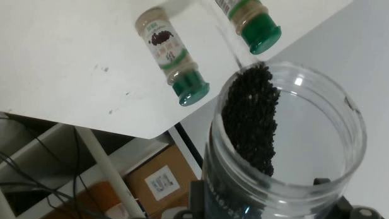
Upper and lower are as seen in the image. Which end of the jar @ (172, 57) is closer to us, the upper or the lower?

Lower.

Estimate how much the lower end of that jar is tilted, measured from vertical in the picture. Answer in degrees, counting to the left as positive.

-29

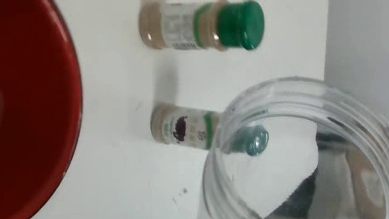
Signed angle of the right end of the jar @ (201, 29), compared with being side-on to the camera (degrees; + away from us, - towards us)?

-33

